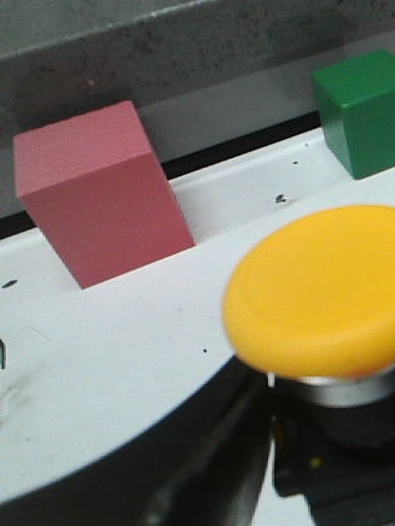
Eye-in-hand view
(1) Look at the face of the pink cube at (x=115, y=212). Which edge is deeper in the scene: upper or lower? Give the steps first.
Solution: Normal (right, down, forward): (0.21, 0.59, -0.78)
Result: lower
